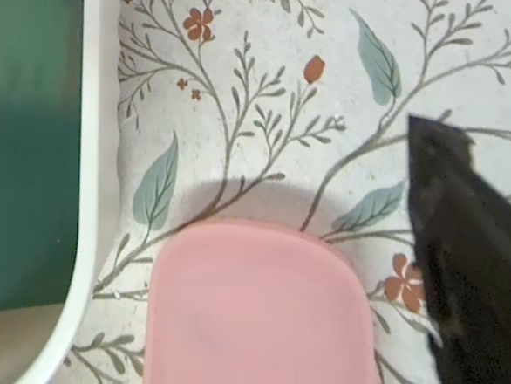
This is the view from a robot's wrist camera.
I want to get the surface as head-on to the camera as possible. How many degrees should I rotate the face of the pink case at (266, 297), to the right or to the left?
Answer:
Turn it 2 deg left.
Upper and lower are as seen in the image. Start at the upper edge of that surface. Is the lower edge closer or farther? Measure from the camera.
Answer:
Farther.
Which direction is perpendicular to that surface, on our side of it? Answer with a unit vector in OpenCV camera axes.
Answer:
(0.02, 0.23, -0.97)
